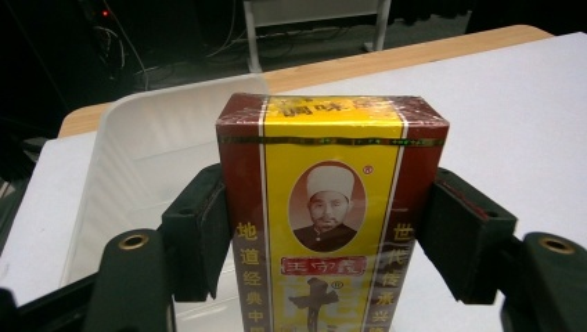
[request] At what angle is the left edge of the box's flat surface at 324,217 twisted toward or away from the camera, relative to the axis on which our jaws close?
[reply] 0 degrees
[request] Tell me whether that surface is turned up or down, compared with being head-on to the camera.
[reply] Down
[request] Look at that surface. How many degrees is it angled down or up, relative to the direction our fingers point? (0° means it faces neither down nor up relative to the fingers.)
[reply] Down by 8 degrees
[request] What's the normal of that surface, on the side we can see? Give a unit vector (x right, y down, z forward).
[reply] (0.01, 0.43, -0.90)
